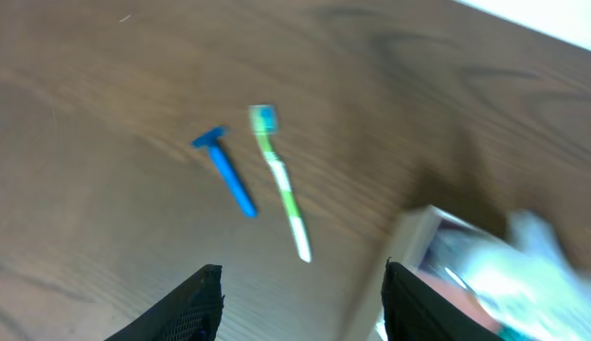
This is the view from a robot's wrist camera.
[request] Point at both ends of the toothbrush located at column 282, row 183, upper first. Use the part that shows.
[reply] column 254, row 105 and column 310, row 261
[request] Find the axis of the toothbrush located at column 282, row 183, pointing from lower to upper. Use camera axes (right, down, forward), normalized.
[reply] x=-0.34, y=-0.91, z=0.23
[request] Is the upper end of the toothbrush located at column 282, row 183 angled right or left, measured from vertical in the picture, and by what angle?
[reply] left by 20 degrees
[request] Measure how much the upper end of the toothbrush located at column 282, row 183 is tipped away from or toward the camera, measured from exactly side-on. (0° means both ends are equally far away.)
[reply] away from the camera by 13 degrees
